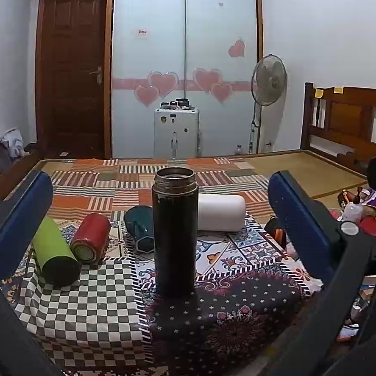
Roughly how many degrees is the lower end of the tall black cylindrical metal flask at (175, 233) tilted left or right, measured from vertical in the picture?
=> 0 deg
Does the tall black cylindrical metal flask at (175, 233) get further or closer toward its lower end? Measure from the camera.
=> further
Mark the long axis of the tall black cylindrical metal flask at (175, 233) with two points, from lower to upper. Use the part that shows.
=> (174, 298) and (175, 166)
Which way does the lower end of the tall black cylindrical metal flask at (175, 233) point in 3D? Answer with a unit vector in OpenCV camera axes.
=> x=0.00, y=0.93, z=0.36
